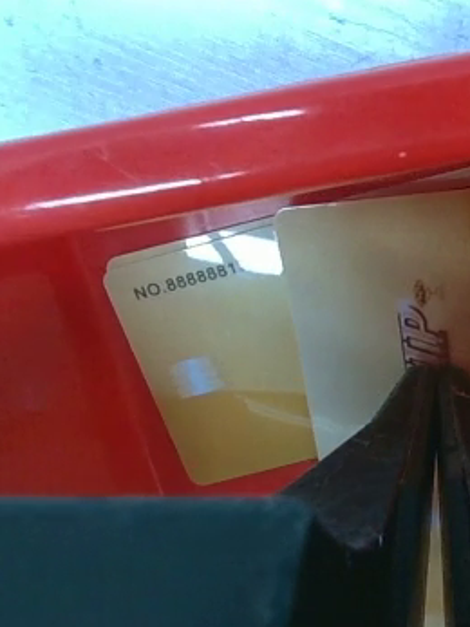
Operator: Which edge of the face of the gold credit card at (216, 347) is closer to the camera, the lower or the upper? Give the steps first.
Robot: Normal (right, down, forward): [-0.22, 0.36, -0.91]
Result: the upper edge
